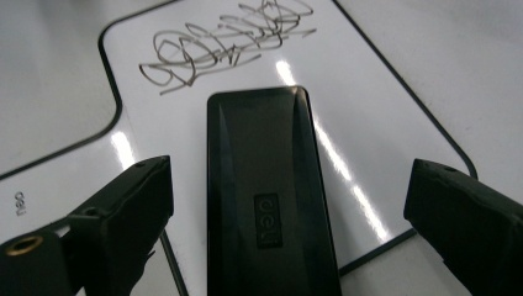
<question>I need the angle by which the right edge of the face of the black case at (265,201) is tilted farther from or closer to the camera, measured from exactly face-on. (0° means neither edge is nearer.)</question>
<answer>closer by 1°</answer>
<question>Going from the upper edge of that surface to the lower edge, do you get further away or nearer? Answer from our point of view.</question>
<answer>nearer</answer>
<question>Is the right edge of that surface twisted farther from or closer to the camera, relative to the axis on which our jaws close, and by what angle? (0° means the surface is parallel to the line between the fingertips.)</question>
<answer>closer by 3°</answer>
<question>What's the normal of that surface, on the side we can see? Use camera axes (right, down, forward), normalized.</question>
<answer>[-0.04, -0.37, -0.93]</answer>
